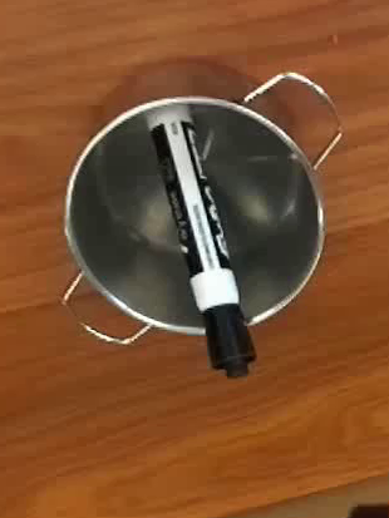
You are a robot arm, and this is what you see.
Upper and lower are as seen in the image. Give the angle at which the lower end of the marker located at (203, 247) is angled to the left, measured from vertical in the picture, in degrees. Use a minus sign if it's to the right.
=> -15
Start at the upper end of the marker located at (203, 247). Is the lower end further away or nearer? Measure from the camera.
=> Nearer.
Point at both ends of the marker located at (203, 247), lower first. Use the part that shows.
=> (237, 377) and (167, 106)
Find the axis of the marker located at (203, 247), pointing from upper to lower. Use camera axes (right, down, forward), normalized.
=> (0.21, 0.92, -0.33)
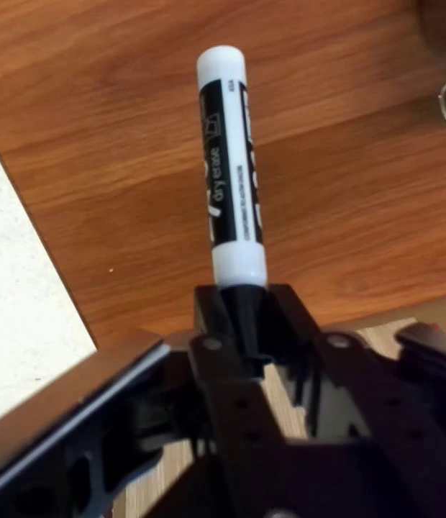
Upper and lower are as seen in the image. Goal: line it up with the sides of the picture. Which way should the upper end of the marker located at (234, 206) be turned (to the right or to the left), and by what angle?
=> Turn it 5° right.
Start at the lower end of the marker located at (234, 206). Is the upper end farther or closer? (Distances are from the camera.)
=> Farther.
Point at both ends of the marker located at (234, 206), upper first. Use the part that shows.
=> (221, 45) and (247, 357)
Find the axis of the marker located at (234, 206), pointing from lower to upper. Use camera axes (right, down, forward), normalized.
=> (-0.07, -0.96, 0.28)
